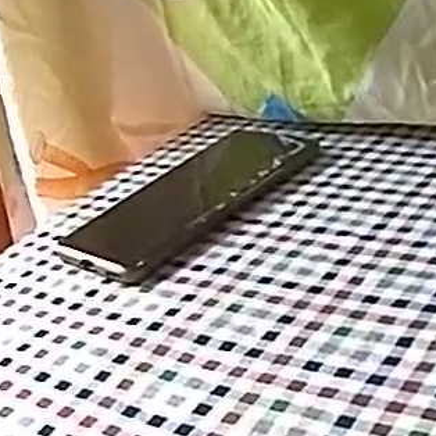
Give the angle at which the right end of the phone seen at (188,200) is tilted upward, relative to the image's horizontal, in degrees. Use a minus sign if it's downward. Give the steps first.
Ends: right (307,126); left (73,278)
Result: 33

